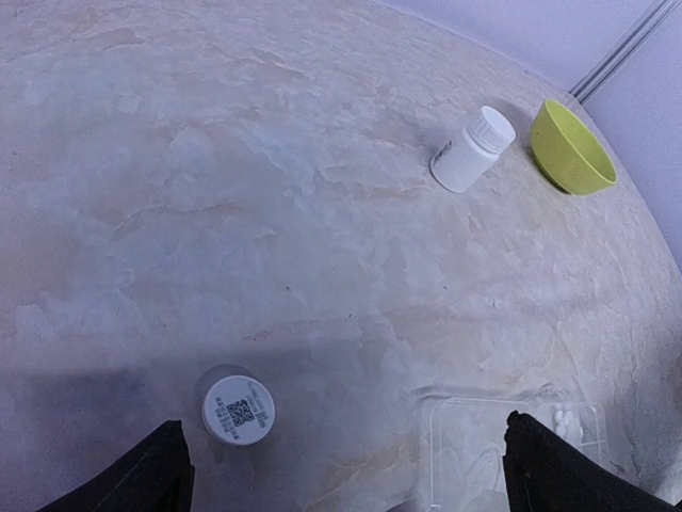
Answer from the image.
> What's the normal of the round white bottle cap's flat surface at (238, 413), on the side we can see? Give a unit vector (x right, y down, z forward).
(0.39, -0.48, -0.79)
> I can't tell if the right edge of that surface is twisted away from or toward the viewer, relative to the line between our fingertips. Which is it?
Away.
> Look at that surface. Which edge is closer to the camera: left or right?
Left.
